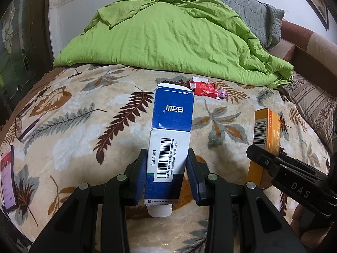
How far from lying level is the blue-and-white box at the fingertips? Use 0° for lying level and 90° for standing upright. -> 49°
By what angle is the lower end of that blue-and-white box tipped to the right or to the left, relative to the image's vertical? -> 6° left
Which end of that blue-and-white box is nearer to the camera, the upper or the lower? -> upper
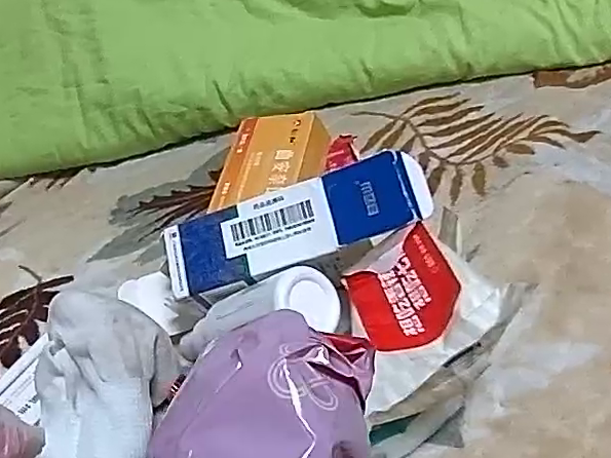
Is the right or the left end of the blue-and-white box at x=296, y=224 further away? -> left
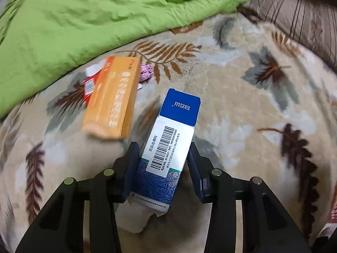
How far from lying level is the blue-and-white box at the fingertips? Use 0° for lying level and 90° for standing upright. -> 7°
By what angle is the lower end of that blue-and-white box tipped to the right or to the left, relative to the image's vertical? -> 18° left
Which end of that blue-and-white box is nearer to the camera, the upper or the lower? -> lower
